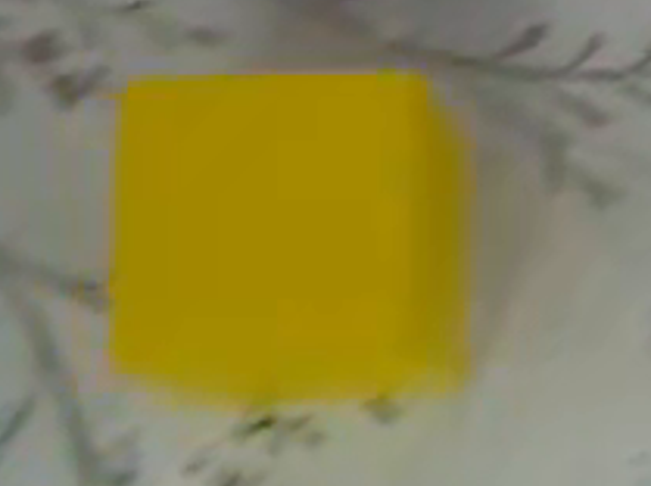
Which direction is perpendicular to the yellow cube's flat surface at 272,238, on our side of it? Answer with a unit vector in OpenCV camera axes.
x=-0.24, y=-0.21, z=-0.95
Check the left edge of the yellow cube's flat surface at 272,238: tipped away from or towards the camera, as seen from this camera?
Away
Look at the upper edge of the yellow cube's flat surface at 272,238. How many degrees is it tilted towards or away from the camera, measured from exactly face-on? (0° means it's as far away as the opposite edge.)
13° away
